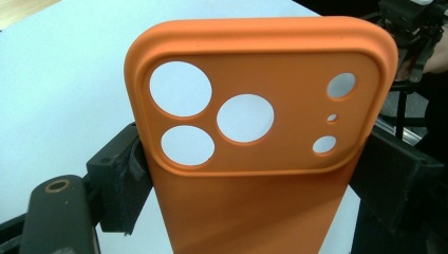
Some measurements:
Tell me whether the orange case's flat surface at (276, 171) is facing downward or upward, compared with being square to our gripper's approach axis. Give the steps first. Normal (right, down, forward): (0.00, 0.52, -0.86)
Fingers: (0.00, -0.30, 0.95)
Result: down
